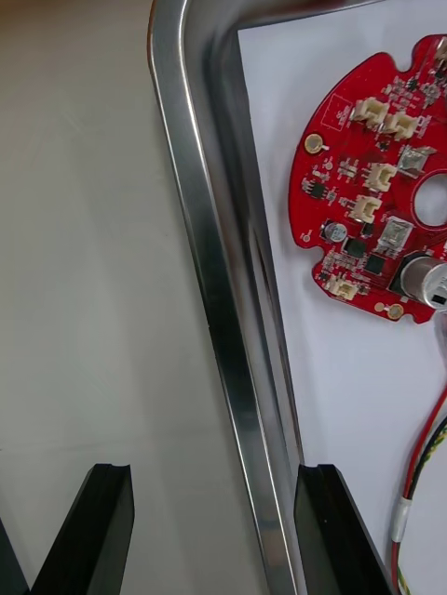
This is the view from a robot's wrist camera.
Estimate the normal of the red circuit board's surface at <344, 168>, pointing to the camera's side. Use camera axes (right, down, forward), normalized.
[0.07, 0.28, -0.96]
